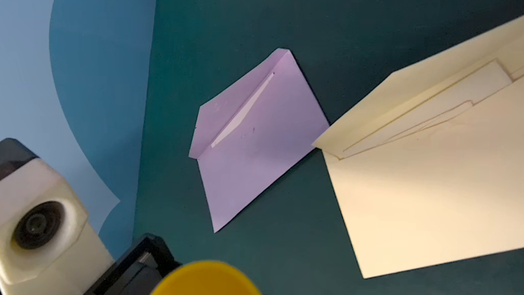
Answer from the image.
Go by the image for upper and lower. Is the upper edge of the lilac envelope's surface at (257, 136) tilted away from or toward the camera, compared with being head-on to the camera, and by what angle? away by 8 degrees
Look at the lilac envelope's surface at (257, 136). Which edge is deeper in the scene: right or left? left
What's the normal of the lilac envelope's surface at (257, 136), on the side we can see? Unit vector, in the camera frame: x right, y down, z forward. (-0.72, -0.08, -0.68)
